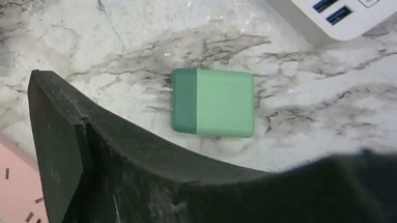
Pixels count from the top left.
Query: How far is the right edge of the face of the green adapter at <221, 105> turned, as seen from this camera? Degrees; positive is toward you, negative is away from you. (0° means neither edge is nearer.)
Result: -11
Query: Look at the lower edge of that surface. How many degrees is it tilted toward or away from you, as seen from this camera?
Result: Toward by 1°
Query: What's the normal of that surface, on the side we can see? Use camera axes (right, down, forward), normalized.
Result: (0.16, -0.01, -0.99)
